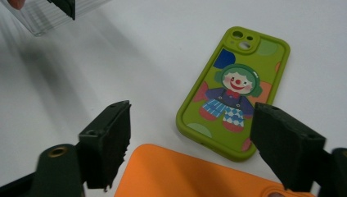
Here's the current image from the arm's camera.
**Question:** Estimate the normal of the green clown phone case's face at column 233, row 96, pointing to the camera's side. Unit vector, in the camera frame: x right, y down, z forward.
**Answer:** [-0.07, -0.48, -0.87]

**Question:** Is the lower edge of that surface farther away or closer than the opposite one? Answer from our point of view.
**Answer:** Closer.

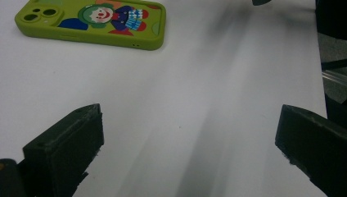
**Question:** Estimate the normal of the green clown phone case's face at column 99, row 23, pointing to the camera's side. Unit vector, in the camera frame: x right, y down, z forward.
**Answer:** [0.14, -0.55, -0.83]

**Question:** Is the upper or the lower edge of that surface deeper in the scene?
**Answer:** The upper edge.

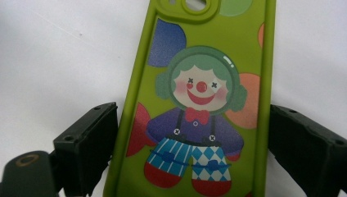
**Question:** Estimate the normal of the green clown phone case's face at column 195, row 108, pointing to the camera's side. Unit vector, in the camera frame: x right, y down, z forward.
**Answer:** [0.00, -0.22, -0.98]

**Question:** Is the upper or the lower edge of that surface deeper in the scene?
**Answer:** The upper edge.

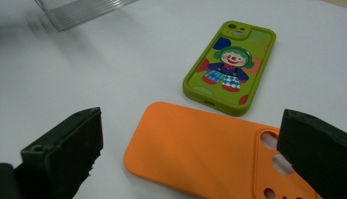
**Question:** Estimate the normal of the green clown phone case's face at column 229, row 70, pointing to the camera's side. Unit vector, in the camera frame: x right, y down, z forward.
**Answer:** [-0.06, -0.60, -0.80]

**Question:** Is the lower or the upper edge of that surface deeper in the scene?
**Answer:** The upper edge.

